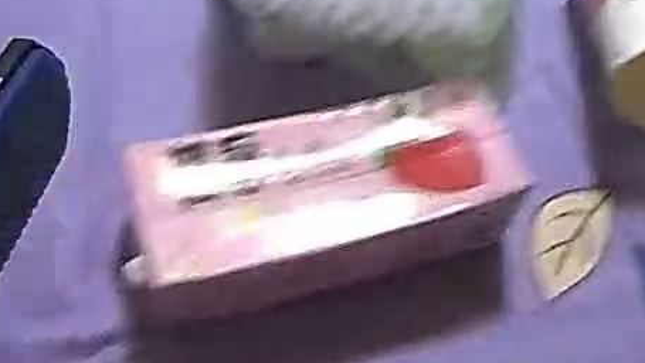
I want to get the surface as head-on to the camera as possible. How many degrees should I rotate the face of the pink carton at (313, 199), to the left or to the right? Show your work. Normal (right, down, forward): x=0.10, y=-0.47, z=-0.88
Result: turn it 6° to the left
